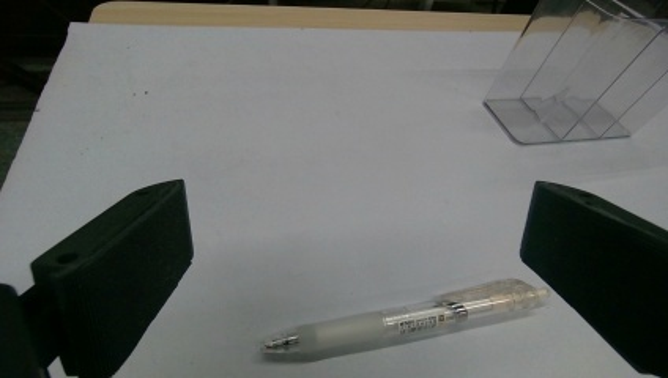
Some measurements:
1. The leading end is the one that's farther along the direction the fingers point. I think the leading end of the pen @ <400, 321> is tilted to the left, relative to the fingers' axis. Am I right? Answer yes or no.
No.
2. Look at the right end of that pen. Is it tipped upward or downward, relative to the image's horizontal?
Upward.
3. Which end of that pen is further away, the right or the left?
The right end.
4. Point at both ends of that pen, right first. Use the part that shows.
<547, 288> and <262, 351>
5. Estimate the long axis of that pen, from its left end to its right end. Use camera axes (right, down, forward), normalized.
[0.95, -0.07, 0.31]
